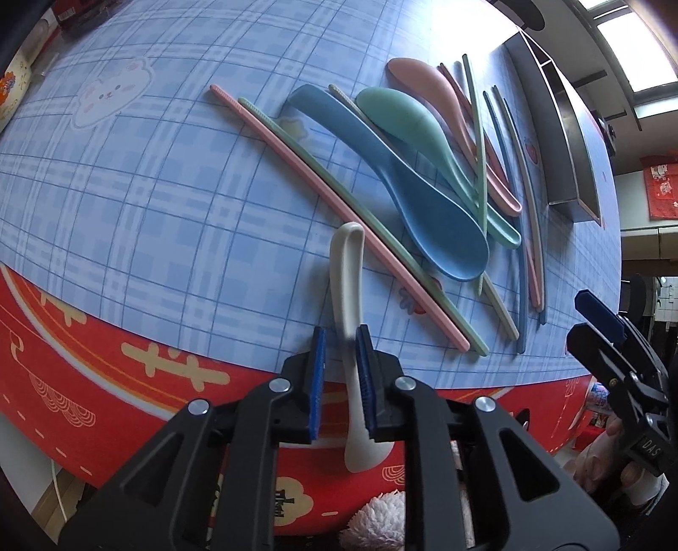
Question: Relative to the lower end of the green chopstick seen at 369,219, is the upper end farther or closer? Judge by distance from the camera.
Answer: closer

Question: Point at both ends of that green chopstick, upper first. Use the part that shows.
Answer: 239,97 and 486,355

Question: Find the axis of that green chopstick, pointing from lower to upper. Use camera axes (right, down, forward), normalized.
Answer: [-0.70, -0.68, -0.21]

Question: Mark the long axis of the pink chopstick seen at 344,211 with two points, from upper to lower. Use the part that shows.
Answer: 210,85 and 467,351

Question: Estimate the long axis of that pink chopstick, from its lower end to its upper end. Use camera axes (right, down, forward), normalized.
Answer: [-0.69, -0.69, -0.21]

